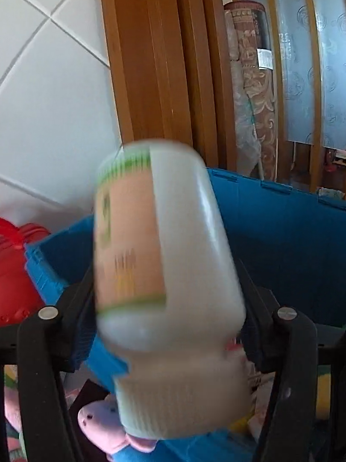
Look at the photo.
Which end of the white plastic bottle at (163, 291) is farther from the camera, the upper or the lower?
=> Upper.
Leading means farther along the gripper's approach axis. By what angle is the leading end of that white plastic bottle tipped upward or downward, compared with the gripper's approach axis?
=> 41° up.
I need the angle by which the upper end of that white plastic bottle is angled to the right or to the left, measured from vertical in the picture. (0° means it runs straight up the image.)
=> 12° left.
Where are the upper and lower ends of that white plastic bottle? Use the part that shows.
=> (134, 142) and (196, 434)
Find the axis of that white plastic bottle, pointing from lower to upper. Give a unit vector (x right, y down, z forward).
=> [-0.21, -0.88, 0.42]
